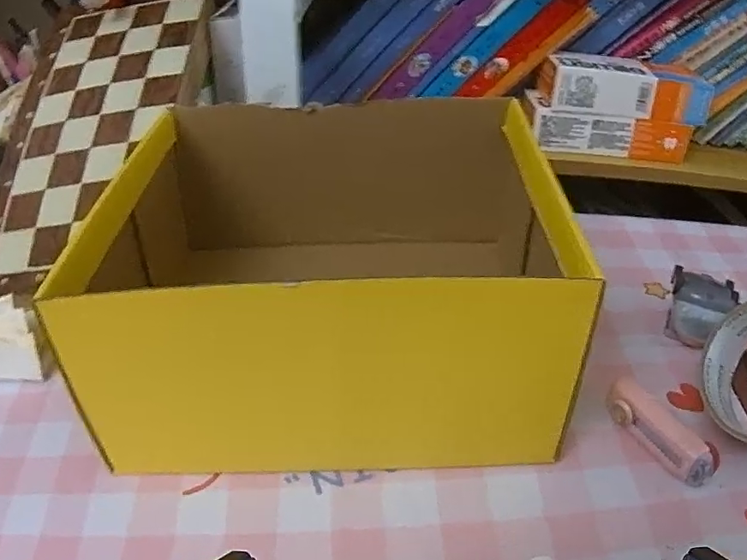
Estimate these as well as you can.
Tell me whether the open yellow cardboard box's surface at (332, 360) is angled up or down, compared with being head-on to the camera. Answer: down
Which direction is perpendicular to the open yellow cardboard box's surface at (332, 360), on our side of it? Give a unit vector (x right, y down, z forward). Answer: (-0.02, 0.59, -0.81)
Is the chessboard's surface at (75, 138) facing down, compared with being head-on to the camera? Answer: no
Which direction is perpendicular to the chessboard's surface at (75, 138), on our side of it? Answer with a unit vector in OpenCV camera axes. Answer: (-0.02, -0.42, -0.91)
